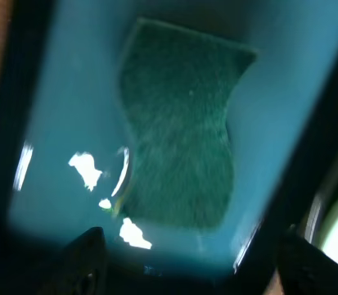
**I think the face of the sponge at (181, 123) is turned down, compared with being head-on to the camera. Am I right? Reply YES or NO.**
YES

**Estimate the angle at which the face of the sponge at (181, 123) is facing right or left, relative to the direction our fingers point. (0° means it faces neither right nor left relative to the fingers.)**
9 deg right.

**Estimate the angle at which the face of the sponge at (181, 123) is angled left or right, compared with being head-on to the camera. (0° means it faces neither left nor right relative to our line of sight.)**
7 deg right.

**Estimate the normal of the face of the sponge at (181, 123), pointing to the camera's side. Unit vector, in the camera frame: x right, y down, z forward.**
(0.08, 0.30, -0.95)

